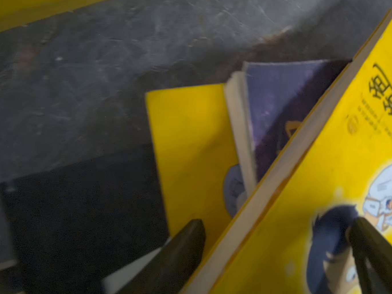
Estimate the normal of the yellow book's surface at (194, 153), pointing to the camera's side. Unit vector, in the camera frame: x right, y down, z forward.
[0.13, 0.00, -0.99]
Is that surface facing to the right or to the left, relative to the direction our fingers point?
right
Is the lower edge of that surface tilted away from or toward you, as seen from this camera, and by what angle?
2 deg away
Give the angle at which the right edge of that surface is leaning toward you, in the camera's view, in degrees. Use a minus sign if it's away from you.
-7
